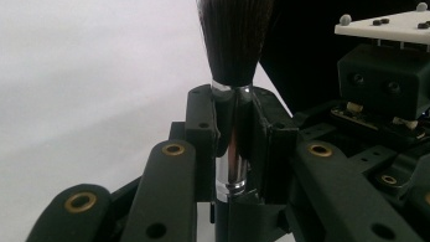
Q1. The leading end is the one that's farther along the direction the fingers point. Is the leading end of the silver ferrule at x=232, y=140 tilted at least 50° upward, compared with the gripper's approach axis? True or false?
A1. true

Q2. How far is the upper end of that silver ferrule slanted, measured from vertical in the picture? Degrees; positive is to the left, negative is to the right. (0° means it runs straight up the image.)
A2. -1

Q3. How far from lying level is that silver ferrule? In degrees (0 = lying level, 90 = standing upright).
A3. 28°

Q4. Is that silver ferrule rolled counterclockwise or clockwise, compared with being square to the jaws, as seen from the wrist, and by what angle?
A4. clockwise by 1°

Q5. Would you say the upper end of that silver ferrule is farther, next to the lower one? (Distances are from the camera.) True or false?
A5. false

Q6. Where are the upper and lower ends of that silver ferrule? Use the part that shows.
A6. x=233, y=81 and x=231, y=201

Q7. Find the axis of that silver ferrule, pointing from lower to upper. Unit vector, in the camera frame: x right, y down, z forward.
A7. (0.02, -1.00, -0.08)

